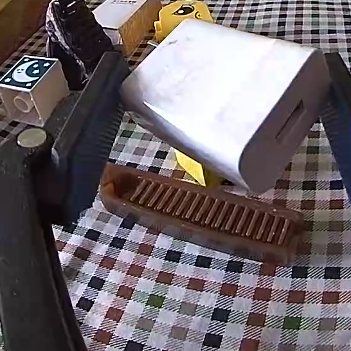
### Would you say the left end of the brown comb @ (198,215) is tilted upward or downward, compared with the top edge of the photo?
Up

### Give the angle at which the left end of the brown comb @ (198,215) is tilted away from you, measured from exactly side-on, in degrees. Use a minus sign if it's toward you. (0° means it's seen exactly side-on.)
21

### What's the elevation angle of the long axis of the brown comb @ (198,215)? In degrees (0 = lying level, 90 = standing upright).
0 degrees

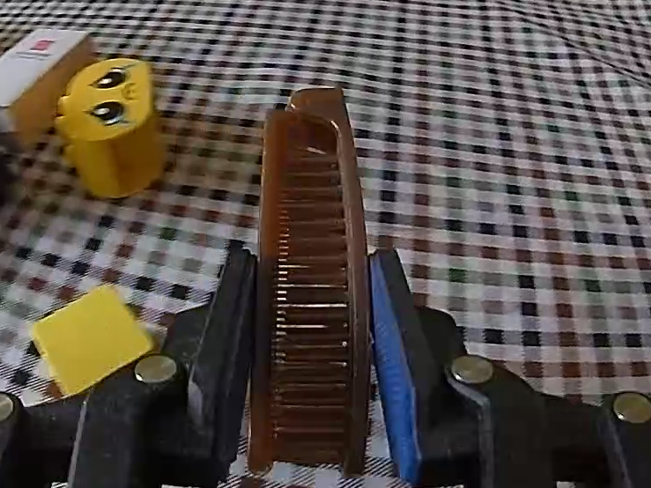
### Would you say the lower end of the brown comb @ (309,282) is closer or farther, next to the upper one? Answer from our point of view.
Closer

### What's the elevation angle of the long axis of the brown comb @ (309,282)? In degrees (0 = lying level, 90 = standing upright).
15 degrees

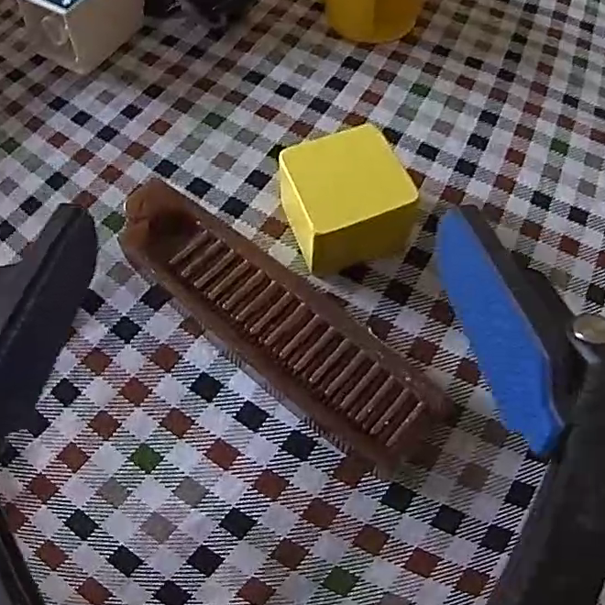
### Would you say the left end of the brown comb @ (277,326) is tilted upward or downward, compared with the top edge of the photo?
Up

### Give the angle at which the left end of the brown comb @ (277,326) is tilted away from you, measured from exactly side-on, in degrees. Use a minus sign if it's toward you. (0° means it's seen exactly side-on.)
16

